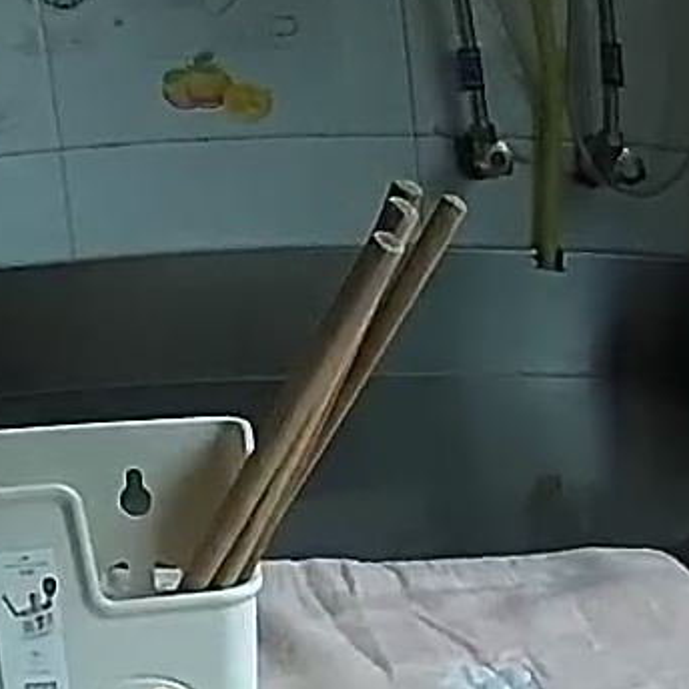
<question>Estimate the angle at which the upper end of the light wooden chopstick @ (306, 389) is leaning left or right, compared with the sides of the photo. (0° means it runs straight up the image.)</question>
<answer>30° right</answer>
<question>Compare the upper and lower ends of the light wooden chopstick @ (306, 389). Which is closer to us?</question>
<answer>the upper end</answer>
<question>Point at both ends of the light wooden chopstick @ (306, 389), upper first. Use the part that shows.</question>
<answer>(419, 187) and (188, 591)</answer>
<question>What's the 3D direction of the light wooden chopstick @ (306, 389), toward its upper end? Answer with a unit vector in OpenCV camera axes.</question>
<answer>(0.44, -0.74, -0.50)</answer>
